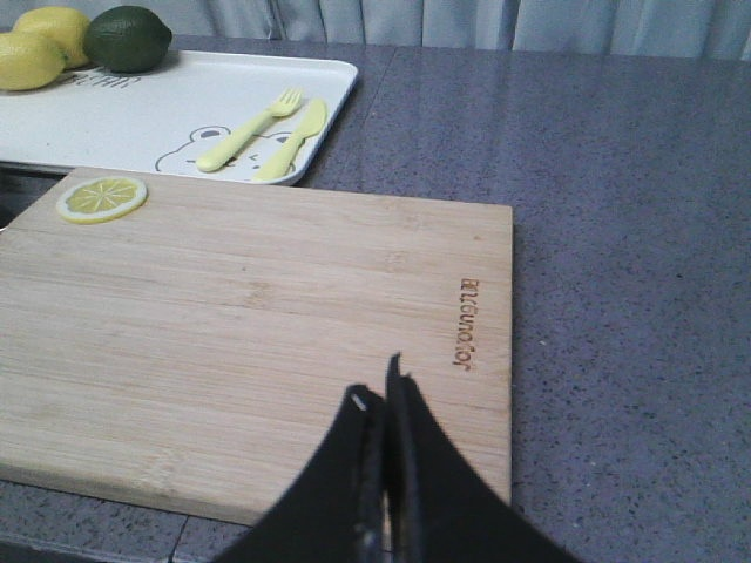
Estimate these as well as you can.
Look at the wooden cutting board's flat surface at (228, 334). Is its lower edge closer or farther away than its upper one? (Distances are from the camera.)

closer

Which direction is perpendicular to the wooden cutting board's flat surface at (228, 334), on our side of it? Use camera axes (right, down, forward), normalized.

x=-0.01, y=-0.76, z=-0.65

